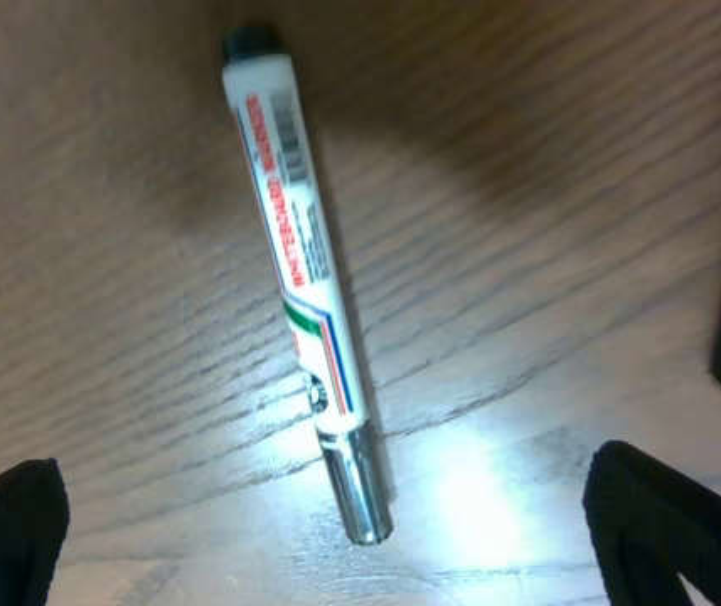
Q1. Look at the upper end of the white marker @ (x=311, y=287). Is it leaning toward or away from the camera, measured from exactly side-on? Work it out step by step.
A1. Ends: upper (x=248, y=26); lower (x=372, y=544)
Axis, lower to upper (right, down, forward): (-0.20, -0.92, -0.33)
Result: toward

